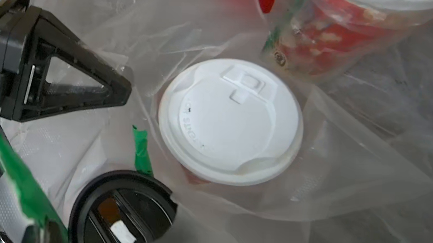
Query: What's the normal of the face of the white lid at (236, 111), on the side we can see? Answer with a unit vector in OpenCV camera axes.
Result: (0.15, -0.24, -0.96)
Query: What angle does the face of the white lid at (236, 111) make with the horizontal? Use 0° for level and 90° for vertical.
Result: 5 degrees.
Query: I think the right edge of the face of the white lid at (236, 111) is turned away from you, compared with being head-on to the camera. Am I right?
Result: Yes.
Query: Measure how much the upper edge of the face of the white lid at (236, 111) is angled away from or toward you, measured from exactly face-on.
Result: Away from me by 16 degrees.
